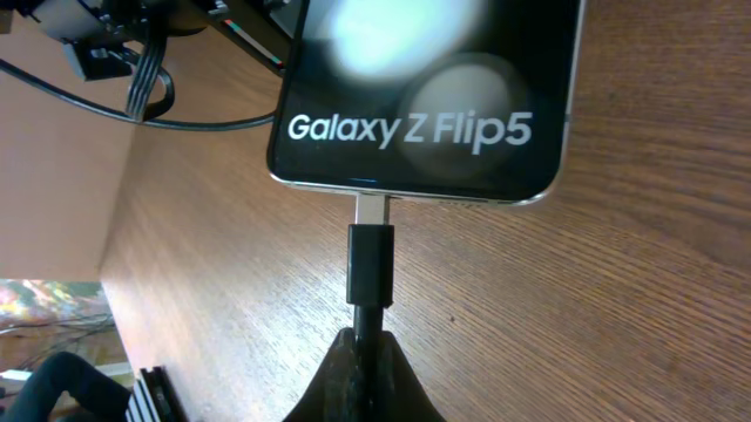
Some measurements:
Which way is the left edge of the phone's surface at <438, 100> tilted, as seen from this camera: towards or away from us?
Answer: away
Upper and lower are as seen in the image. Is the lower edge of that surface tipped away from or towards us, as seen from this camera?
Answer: towards
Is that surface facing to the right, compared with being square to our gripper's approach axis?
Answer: no
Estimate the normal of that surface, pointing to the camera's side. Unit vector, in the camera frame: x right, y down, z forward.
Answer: x=-0.38, y=-0.20, z=-0.90
